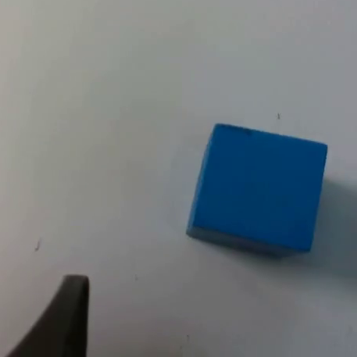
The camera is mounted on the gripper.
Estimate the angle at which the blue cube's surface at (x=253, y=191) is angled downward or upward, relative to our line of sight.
14 degrees up
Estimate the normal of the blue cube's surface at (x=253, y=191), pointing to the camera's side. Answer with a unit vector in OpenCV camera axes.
[0.00, -0.26, -0.97]
